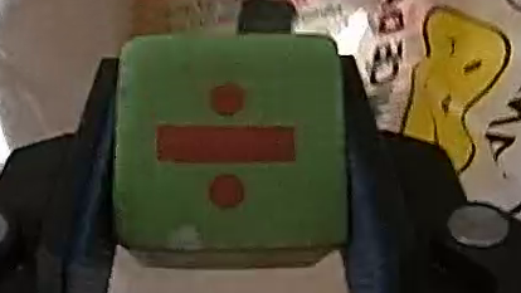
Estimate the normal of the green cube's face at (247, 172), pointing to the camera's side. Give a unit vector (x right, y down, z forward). x=0.00, y=-0.25, z=-0.97
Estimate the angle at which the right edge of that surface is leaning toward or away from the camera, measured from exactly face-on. toward the camera by 1 deg
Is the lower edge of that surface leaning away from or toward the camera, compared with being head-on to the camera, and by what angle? toward the camera by 13 deg
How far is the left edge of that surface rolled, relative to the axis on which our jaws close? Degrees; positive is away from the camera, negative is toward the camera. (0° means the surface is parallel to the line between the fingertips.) 3
